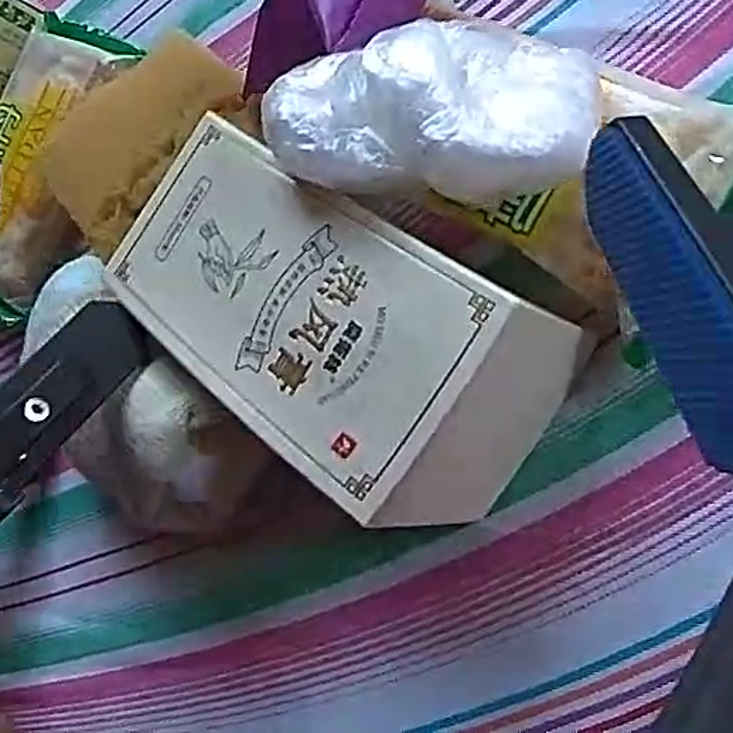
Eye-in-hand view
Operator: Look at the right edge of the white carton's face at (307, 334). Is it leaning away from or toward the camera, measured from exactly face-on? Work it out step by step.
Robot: Normal (right, down, forward): [-0.52, -0.10, -0.85]
Result: toward the camera
